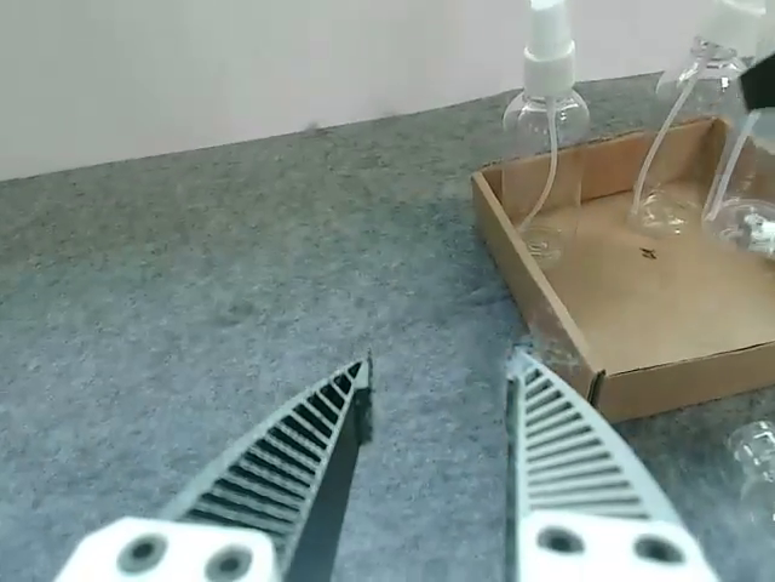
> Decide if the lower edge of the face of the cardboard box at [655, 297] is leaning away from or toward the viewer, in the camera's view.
Toward the viewer
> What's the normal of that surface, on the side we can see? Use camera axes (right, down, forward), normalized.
x=-0.13, y=-0.69, z=-0.71
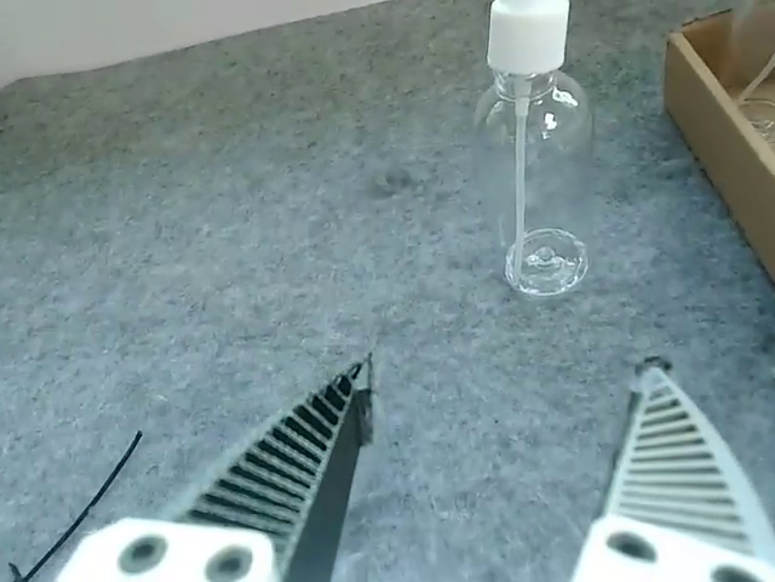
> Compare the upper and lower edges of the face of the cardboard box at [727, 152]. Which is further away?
The lower edge
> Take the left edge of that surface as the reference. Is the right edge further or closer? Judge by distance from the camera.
Closer
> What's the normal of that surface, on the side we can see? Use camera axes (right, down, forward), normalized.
x=-0.96, y=0.22, z=0.18
